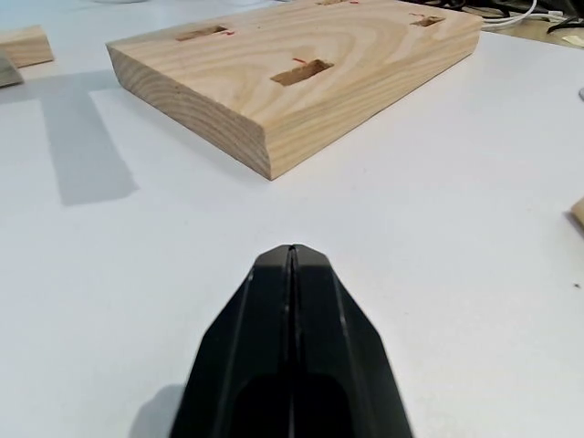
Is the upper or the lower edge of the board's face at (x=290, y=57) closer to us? The lower edge.
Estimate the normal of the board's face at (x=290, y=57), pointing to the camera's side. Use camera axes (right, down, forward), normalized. [0.00, -0.68, -0.73]
